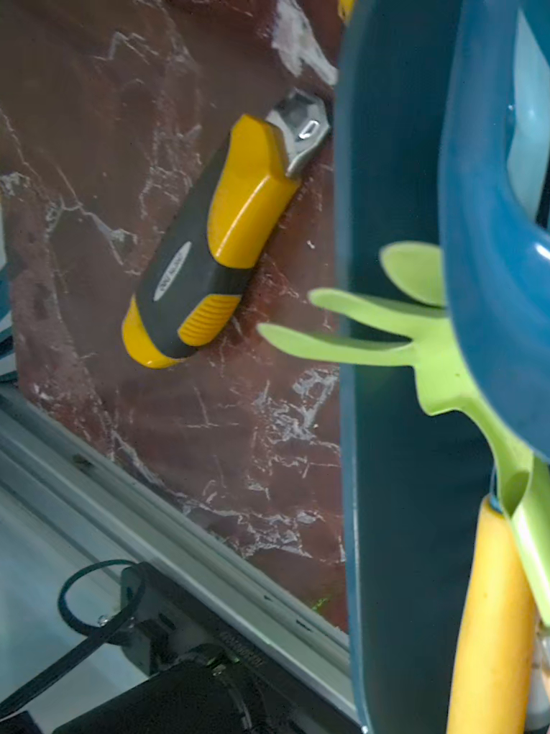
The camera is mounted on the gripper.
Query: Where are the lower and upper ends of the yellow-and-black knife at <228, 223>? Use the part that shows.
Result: <151, 368> and <302, 85>
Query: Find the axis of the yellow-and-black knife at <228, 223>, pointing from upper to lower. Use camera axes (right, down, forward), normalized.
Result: [-0.38, 0.69, 0.62]
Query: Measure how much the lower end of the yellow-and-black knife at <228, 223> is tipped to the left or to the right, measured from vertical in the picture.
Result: To the left by 28°.
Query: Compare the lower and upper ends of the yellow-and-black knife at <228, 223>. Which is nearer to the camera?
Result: The upper end.
